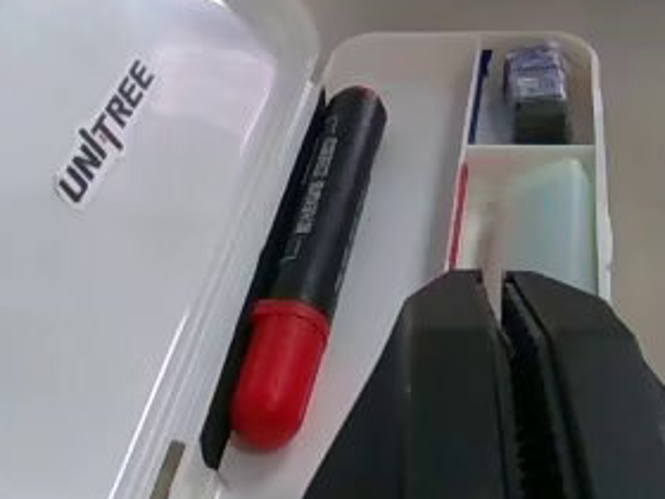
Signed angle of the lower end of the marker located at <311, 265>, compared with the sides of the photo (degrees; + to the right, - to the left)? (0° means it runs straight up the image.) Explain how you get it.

Ends: lower <254, 446>; upper <367, 89>
Result: -18

